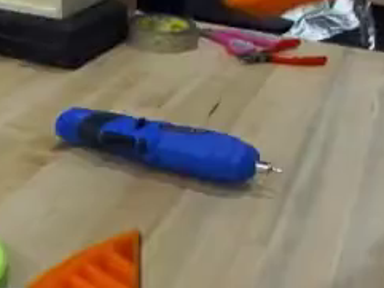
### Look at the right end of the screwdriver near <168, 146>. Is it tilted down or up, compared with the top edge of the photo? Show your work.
Ends: right <280, 172>; left <56, 120>
Result: down

